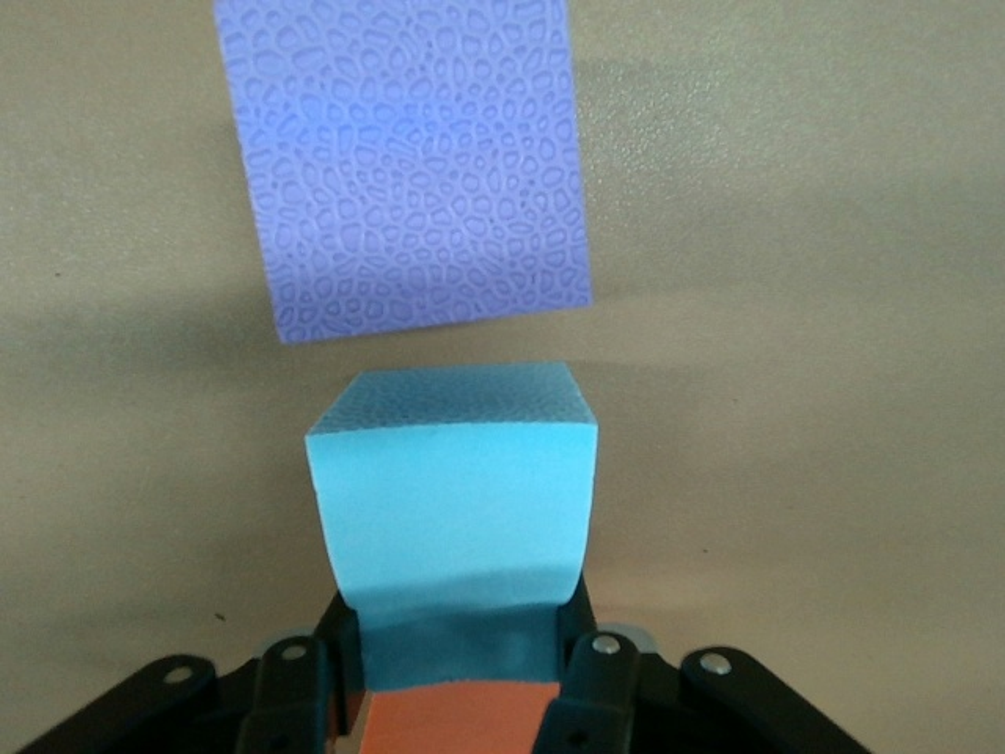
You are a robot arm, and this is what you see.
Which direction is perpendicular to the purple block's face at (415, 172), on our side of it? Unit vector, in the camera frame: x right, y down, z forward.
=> (0.02, 0.22, -0.97)
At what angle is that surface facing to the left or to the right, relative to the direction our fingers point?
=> 1 degree right
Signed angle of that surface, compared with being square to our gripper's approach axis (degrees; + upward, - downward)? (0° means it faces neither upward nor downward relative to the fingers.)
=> -7
